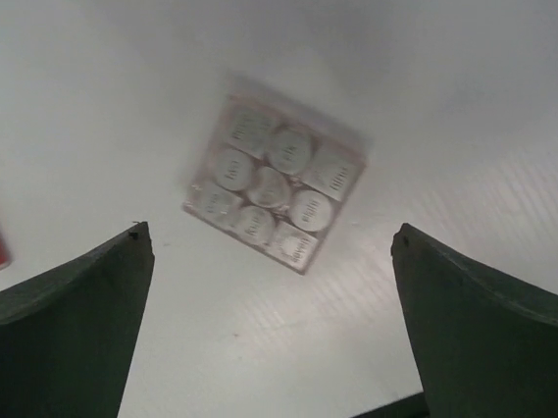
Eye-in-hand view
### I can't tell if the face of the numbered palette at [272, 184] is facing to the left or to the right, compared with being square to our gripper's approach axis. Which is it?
left

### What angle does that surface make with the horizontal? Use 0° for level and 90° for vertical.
1°

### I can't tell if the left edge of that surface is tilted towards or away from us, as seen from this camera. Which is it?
away

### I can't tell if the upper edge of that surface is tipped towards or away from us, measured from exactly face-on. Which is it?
towards

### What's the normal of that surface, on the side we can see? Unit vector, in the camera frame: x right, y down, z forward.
(-0.23, 0.30, -0.93)

